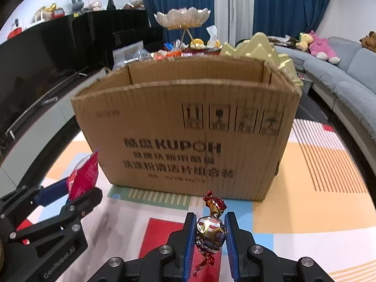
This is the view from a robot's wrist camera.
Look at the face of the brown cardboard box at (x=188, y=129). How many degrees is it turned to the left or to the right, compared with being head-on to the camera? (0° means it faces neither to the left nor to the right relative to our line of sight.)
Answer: To the left by 15°.
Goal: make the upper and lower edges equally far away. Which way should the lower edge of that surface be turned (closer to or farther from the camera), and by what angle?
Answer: Turn it closer to the camera by 35°.
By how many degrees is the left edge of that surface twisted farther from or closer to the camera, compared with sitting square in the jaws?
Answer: Farther from the camera by 7°.
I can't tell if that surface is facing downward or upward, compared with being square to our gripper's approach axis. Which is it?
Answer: Downward.
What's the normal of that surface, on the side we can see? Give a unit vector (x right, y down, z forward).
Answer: [-0.22, 0.61, -0.76]
